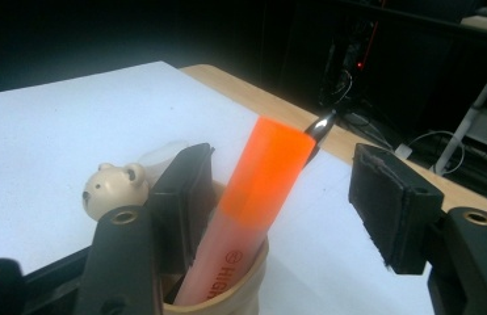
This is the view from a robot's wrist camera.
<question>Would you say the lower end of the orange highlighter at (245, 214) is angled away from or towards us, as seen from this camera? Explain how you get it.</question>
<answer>Ends: lower (194, 314); upper (289, 126)
Axis, upper to lower (right, down, forward): (-0.41, 0.87, 0.28)
Result: away</answer>
